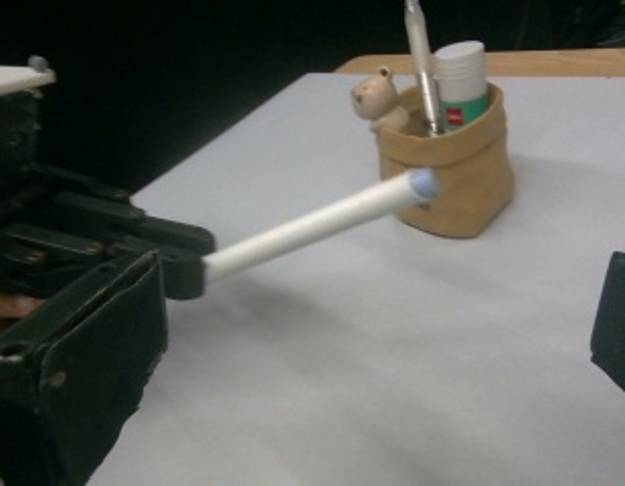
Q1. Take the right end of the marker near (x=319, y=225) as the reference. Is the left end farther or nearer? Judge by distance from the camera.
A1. Farther.

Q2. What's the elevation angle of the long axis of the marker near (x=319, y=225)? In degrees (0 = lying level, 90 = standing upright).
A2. 10°.

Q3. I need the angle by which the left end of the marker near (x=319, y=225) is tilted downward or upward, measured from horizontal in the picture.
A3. 22° downward.

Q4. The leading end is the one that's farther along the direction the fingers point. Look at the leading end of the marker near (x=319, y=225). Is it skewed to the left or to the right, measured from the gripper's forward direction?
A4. To the left.

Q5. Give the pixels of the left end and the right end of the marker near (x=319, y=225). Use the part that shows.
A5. (x=202, y=271) and (x=435, y=179)

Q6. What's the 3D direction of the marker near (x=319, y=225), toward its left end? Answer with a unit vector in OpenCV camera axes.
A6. x=-0.84, y=0.32, z=0.43

